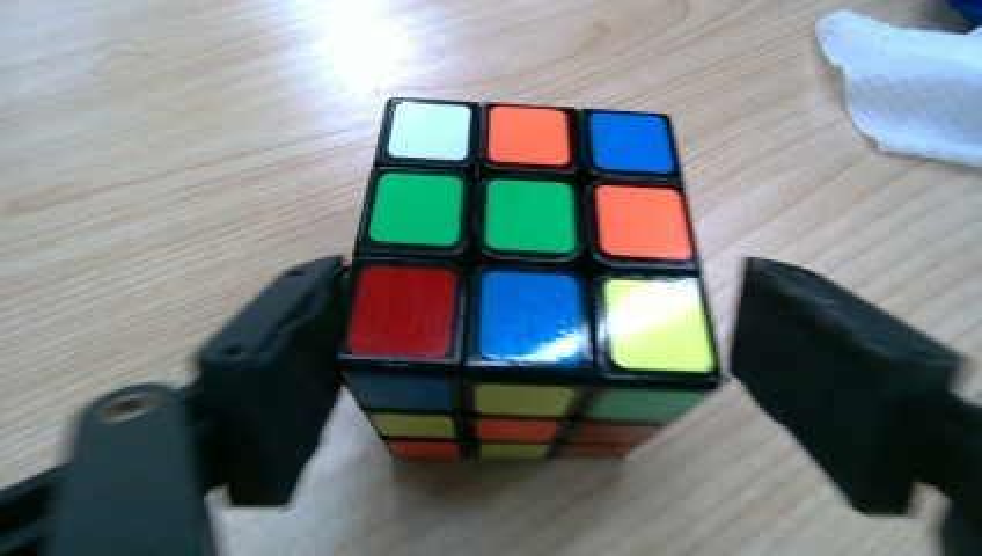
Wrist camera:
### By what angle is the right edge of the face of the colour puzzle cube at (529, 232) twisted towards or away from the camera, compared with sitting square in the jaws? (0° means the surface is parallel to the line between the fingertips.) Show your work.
Normal (right, down, forward): (0.02, -0.49, -0.87)
Line between the fingertips: (1.00, 0.00, 0.00)
Result: 1° away

